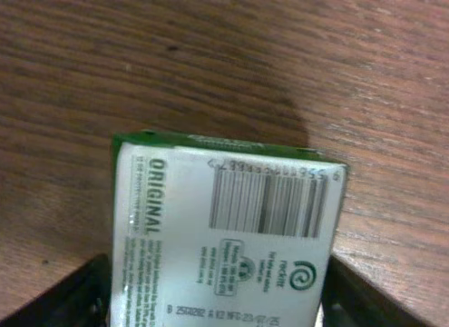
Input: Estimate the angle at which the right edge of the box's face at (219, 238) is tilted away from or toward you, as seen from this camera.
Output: 3 degrees away
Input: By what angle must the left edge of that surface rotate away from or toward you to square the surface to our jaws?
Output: 0 degrees
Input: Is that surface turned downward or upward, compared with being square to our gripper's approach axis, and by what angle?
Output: 14 degrees up
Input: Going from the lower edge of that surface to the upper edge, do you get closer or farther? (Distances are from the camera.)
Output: closer
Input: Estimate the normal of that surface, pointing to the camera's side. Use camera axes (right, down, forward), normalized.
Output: [0.06, 0.19, -0.98]
